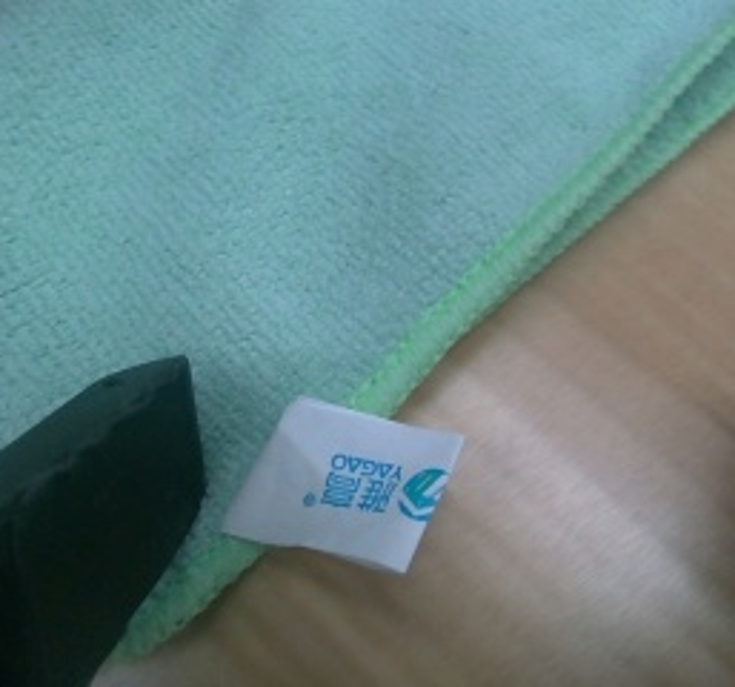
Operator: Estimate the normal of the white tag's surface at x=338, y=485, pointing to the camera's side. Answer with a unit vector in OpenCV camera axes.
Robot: x=-0.07, y=-0.24, z=-0.97
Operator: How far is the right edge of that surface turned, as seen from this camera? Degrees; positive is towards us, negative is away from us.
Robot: 6
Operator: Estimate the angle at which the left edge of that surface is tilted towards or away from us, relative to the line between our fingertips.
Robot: 3 degrees towards us
